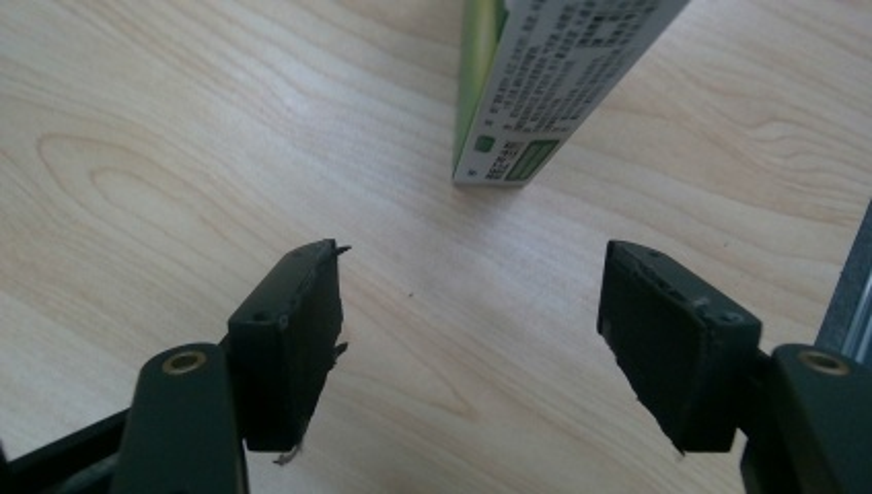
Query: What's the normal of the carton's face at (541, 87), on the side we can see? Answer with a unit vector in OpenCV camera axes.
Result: (0.00, 0.99, -0.16)
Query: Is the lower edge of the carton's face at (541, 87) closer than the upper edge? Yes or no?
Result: No.
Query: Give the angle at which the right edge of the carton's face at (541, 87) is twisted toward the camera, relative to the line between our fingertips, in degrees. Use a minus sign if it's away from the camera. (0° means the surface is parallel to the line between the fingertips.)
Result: 0
